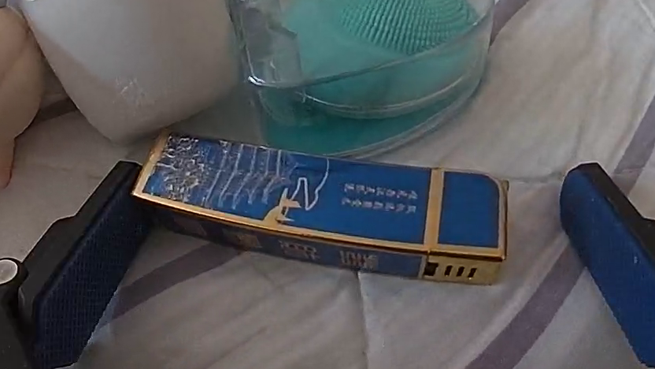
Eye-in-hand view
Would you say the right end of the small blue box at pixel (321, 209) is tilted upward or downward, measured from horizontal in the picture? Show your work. Ends: right (508, 232); left (138, 168)
Result: Downward.
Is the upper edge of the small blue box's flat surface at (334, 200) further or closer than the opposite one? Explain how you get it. Normal (right, down, forward): x=-0.05, y=-0.54, z=-0.84
Result: Further.
